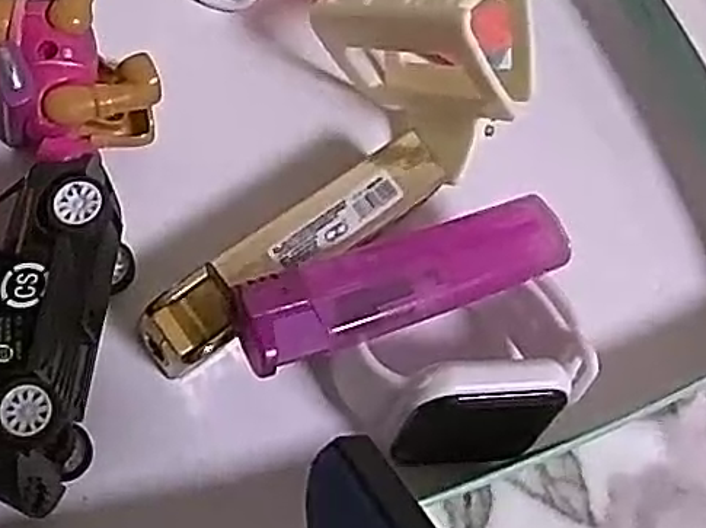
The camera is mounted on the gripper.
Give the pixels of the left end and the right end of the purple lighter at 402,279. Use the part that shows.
238,333 and 562,221
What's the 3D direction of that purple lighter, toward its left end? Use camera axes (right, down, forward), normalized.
(-0.85, 0.26, -0.46)
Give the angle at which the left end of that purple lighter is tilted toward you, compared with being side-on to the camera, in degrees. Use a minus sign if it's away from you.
32
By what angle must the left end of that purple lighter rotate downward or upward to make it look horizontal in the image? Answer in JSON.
{"turn": "up", "degrees": 19}
